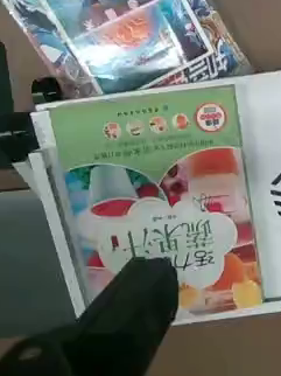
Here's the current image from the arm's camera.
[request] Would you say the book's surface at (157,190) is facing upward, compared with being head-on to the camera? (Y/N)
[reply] N
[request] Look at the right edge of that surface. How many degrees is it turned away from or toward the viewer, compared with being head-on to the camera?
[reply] Toward the viewer by 16 degrees.
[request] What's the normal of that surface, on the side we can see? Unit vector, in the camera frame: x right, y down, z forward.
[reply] [-0.29, 0.36, -0.89]
